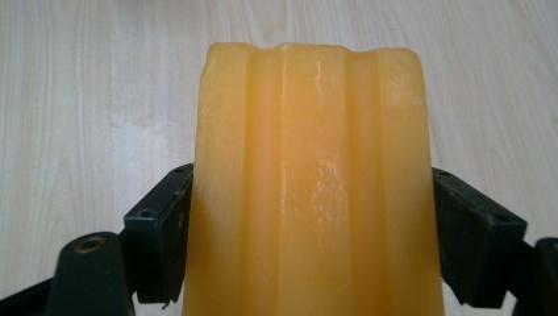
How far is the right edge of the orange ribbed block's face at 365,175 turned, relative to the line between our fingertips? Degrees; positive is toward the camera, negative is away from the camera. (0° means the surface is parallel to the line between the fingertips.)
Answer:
0
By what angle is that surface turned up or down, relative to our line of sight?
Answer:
5° up
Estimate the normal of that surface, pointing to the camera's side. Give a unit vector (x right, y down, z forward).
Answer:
[0.00, -0.15, -0.99]
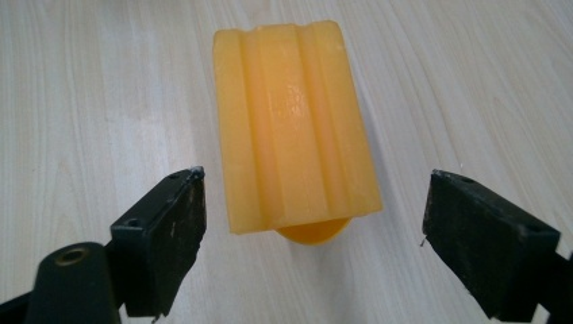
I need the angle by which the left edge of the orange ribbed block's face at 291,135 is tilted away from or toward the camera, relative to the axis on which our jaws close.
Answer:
1° toward
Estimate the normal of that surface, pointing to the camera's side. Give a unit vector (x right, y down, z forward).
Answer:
[0.03, -0.27, -0.96]
